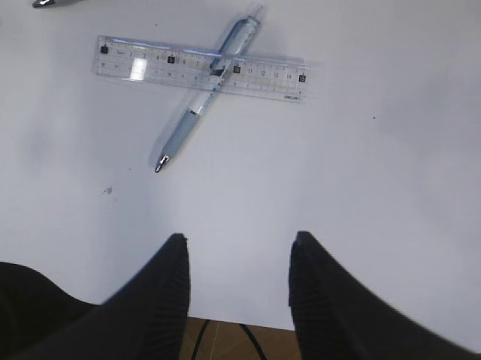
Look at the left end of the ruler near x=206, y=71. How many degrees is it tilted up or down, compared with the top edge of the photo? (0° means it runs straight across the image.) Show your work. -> Ends: left x=94, y=55; right x=309, y=85
Result: 8° up
